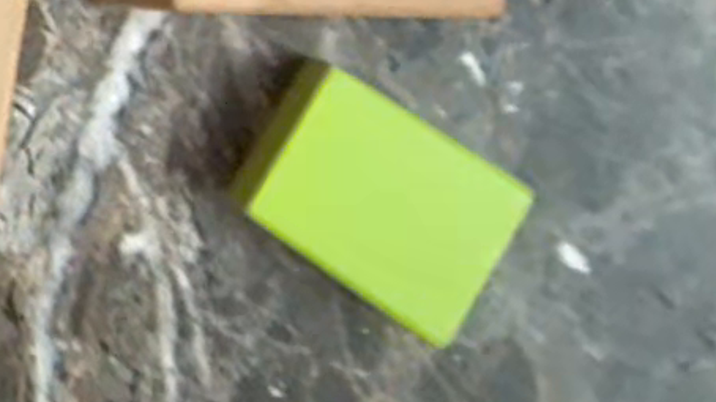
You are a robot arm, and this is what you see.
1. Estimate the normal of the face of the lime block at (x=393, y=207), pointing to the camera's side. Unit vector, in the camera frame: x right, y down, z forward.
[0.27, 0.12, -0.96]
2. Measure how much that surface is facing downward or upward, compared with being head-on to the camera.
7 degrees downward.
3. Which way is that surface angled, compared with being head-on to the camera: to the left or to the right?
To the right.
